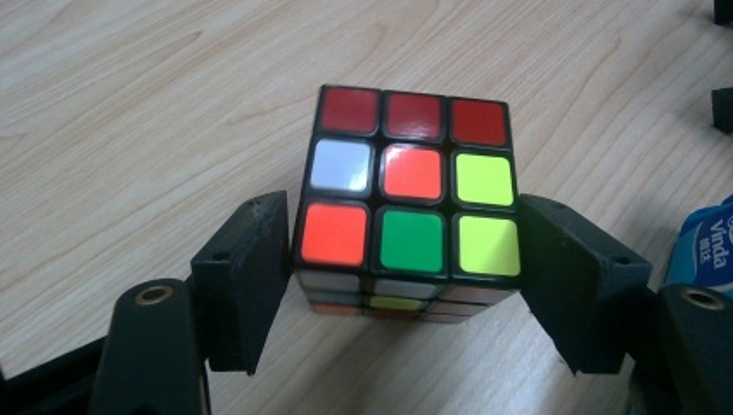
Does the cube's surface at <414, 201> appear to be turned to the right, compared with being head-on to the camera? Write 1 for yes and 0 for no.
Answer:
1
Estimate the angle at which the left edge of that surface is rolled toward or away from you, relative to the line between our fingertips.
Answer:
toward by 4 deg
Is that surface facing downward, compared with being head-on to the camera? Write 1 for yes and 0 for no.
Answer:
0
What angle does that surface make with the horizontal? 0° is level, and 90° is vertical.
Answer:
4 deg
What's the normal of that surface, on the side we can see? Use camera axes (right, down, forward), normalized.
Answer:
x=0.08, y=-0.37, z=-0.93
